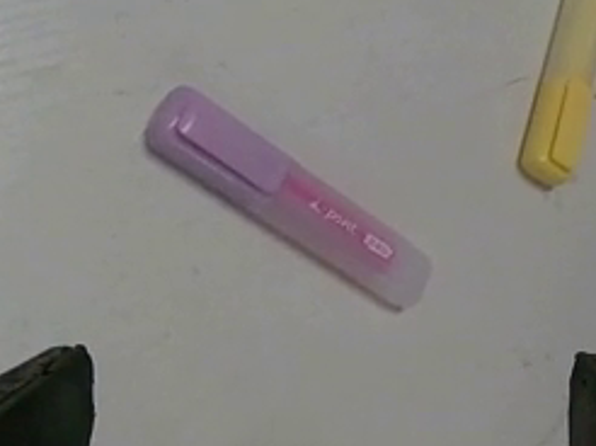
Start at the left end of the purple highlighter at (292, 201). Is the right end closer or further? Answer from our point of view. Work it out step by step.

Ends: right (424, 290); left (155, 109)
Axis, left to right (right, down, forward): (0.75, 0.50, 0.43)
Result: further

